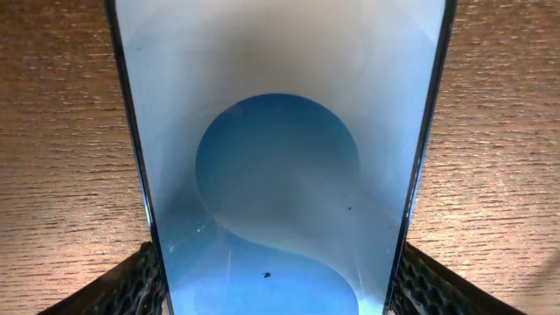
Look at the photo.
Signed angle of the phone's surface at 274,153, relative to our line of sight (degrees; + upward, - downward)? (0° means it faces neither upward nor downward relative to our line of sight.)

-20

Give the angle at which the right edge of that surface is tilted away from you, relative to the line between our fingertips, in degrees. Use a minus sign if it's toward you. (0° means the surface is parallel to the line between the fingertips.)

0

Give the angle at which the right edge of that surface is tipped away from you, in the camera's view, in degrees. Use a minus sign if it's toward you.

-1

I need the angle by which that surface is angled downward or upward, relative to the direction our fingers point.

upward by 6°

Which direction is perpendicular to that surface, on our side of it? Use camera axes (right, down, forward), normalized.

[0.00, 0.35, -0.94]

